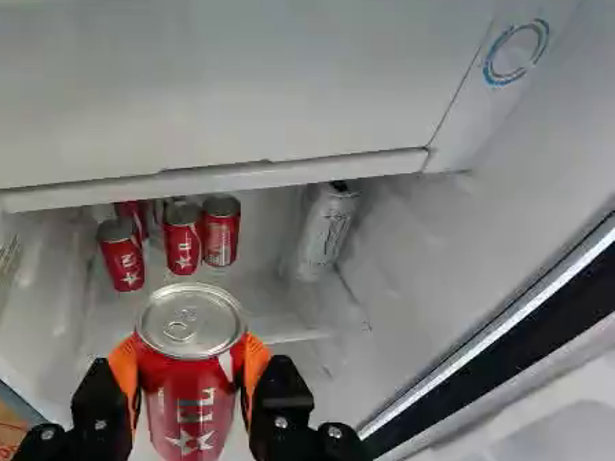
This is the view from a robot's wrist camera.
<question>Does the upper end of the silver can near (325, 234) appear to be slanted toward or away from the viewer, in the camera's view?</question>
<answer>Toward.</answer>
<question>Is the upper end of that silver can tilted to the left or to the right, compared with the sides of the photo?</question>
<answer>Right.</answer>
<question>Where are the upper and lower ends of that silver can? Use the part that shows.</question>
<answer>(343, 181) and (308, 284)</answer>
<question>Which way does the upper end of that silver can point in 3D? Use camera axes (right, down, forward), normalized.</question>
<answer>(0.20, -0.79, -0.58)</answer>
